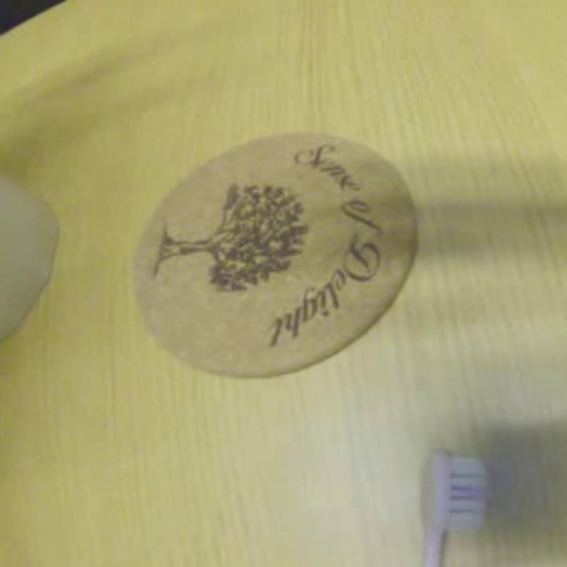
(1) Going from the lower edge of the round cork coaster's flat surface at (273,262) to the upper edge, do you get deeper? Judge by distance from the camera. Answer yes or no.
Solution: Yes.
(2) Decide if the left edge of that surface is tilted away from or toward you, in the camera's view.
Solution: Away.
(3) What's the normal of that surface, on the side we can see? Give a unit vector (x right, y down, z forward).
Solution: x=-0.27, y=-0.40, z=-0.87
